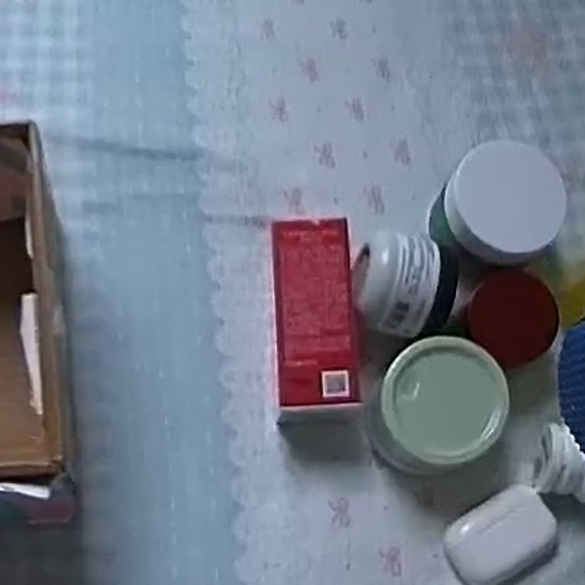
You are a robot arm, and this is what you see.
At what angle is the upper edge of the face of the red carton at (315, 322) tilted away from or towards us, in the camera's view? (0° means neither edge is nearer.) away from us by 15 degrees
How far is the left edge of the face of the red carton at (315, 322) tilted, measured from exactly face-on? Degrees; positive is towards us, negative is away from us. 5
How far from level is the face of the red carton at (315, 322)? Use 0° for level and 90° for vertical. 4 degrees
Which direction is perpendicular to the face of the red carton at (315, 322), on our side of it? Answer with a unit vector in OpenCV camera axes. (0.06, -0.30, -0.95)
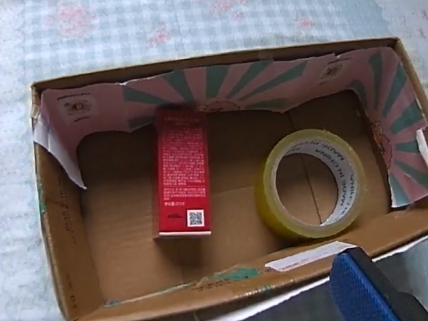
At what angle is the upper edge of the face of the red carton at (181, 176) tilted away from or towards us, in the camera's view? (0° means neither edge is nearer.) away from us by 15 degrees
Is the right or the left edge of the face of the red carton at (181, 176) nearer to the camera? the left edge
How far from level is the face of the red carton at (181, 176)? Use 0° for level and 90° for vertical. 7 degrees
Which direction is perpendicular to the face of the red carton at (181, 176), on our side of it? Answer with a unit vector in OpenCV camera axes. (0.27, -0.29, -0.92)
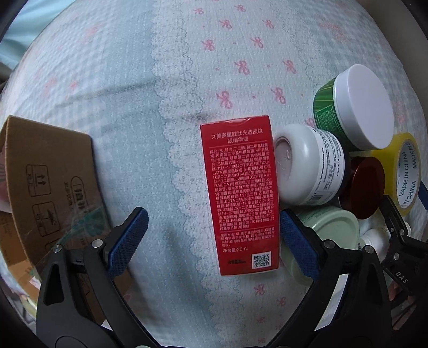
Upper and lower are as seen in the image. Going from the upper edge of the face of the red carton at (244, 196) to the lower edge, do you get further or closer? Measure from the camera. further
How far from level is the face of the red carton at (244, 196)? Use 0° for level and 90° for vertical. 3 degrees
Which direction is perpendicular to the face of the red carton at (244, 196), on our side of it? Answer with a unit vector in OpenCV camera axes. (-0.09, 0.10, -0.99)
